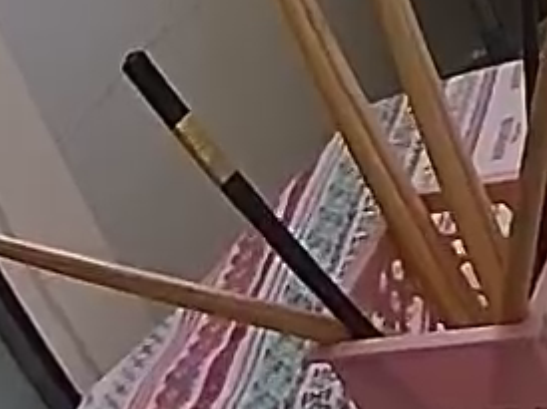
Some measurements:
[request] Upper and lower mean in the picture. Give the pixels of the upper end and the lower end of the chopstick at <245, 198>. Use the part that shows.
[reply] <128, 53> and <371, 337>
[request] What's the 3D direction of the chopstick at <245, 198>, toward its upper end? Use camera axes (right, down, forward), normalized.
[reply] (-0.67, -0.71, -0.21)
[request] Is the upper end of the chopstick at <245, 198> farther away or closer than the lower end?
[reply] Closer
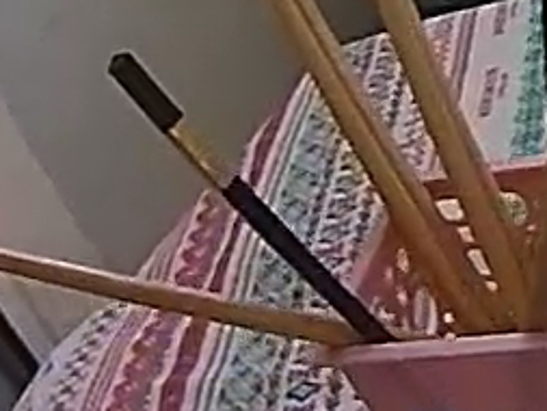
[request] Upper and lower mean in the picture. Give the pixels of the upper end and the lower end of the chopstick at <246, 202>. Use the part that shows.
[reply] <112, 57> and <387, 341>
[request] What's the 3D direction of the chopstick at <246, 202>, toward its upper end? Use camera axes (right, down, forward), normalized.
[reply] (-0.69, -0.67, -0.28)
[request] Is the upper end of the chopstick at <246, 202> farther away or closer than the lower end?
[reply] Closer
